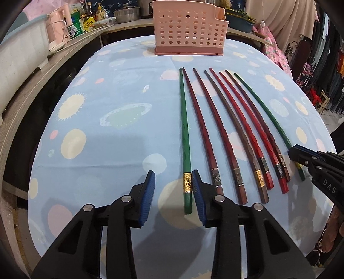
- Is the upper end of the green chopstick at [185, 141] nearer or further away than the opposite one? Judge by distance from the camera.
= further away
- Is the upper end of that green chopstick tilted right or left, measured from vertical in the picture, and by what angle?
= left by 3°
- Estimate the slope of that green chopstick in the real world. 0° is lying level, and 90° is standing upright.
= 0°
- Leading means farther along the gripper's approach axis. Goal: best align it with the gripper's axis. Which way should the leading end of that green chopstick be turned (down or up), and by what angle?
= turn it down by 43°
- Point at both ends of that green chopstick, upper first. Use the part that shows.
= [180, 68] and [188, 214]
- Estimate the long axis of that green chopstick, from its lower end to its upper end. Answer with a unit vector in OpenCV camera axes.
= (0.01, -0.85, 0.52)
